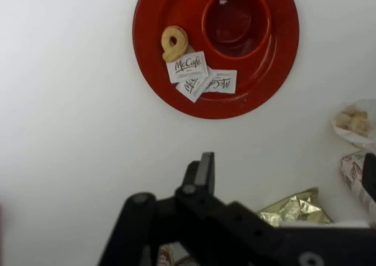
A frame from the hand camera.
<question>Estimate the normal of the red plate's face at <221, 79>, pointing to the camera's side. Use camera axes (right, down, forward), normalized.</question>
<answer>x=-0.03, y=0.50, z=-0.87</answer>
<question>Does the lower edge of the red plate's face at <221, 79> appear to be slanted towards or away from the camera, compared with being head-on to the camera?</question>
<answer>away from the camera</answer>
